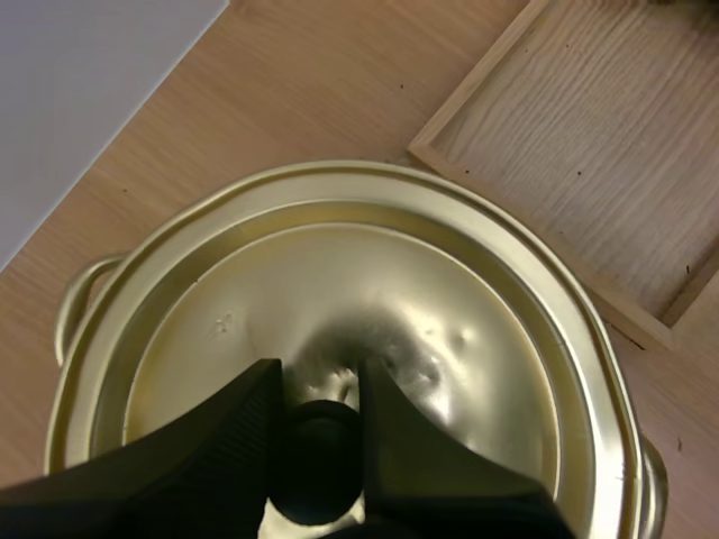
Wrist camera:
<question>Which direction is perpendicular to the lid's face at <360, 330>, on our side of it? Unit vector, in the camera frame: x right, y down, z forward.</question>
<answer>x=-0.08, y=-0.06, z=-0.99</answer>
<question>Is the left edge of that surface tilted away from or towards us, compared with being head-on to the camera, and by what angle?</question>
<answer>away from us by 4°</answer>
